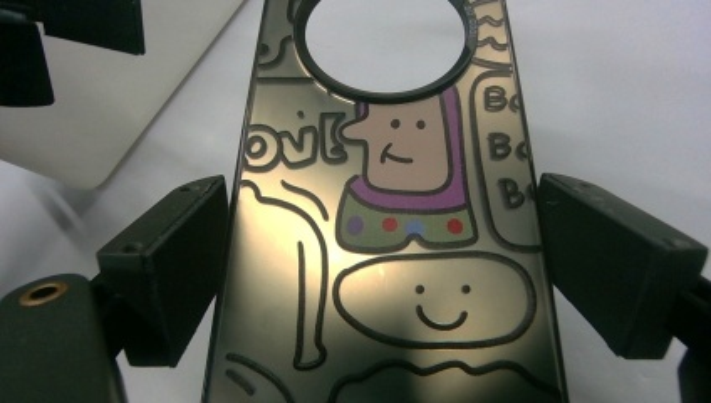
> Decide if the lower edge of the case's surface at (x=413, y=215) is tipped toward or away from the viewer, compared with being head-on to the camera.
toward
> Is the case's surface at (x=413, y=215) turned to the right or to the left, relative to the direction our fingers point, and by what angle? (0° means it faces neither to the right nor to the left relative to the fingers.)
left by 7°
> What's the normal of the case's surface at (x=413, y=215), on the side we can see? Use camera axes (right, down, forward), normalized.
(-0.08, -0.32, -0.94)
